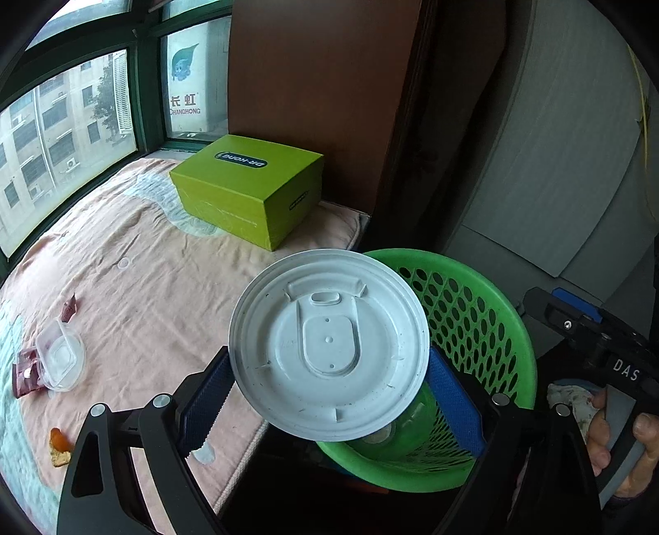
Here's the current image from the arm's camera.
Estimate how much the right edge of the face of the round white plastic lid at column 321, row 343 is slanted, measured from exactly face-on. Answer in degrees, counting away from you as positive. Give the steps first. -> Normal (right, down, forward): (0.02, -0.55, -0.83)
Result: 0
